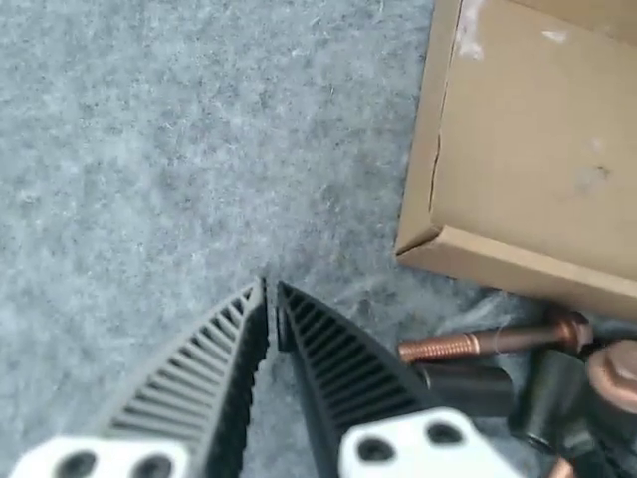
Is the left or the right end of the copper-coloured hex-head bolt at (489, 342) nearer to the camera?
left
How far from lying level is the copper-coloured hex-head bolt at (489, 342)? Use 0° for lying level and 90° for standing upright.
5 degrees
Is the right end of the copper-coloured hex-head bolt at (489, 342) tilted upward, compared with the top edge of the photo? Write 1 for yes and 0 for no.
1
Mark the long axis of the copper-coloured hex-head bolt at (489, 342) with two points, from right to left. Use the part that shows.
(591, 327) and (399, 356)
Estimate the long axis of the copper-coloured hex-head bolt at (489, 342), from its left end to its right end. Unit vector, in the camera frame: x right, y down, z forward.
x=0.99, y=-0.12, z=0.11
